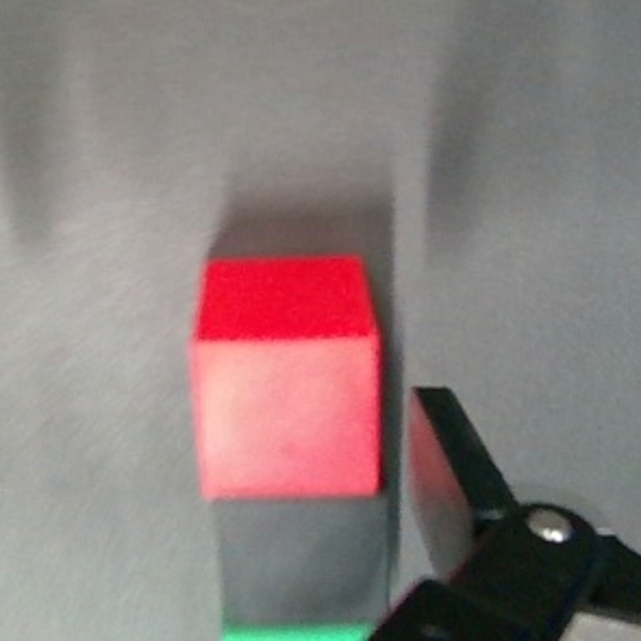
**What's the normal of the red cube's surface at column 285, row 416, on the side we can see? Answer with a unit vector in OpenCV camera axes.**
(0.07, 0.41, -0.91)

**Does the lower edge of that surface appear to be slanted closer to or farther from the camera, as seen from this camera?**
farther from the camera

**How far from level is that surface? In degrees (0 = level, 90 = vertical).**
4 deg

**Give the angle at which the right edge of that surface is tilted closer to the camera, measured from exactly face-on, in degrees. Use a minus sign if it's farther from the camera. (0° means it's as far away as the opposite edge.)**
-2

